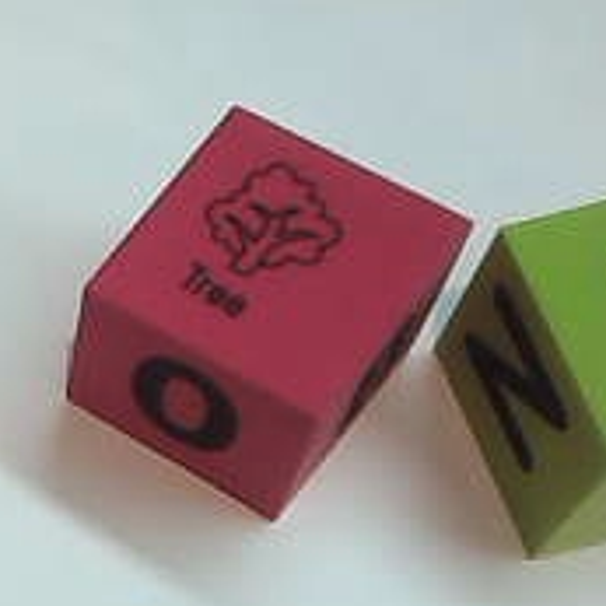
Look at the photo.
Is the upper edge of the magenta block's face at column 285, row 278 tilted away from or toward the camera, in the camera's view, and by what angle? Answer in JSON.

{"direction": "away", "degrees": 30}

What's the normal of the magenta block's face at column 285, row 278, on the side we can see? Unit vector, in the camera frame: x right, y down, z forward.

x=0.16, y=-0.47, z=-0.87

